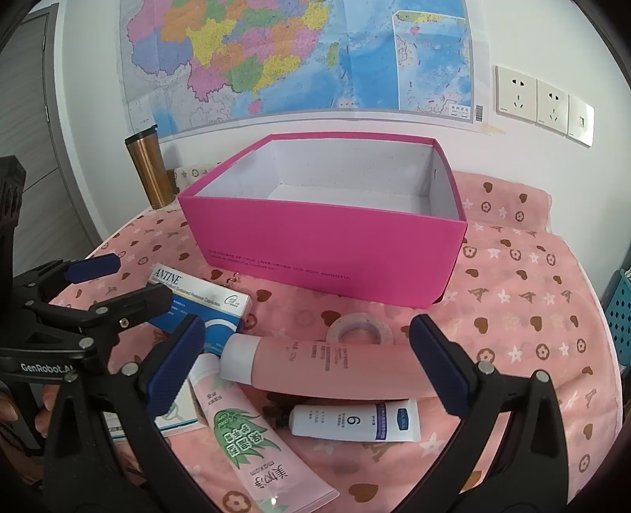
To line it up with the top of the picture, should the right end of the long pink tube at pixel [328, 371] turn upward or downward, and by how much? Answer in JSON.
{"turn": "up", "degrees": 4}

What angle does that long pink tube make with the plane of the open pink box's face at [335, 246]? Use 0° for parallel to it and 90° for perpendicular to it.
15 degrees

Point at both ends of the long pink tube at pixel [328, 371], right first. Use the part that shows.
[436, 371] and [221, 354]

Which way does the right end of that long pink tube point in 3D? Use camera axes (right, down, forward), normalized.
x=0.99, y=0.11, z=0.00

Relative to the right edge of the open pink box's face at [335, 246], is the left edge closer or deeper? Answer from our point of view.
Deeper

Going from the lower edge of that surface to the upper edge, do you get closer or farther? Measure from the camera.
Closer

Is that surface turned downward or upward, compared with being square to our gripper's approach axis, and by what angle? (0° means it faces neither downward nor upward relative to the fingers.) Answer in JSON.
{"direction": "down", "degrees": 28}

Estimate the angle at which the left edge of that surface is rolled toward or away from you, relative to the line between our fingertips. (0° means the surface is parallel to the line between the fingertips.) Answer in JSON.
{"direction": "away", "degrees": 21}

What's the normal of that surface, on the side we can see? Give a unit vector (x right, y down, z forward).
x=-0.33, y=0.65, z=-0.68

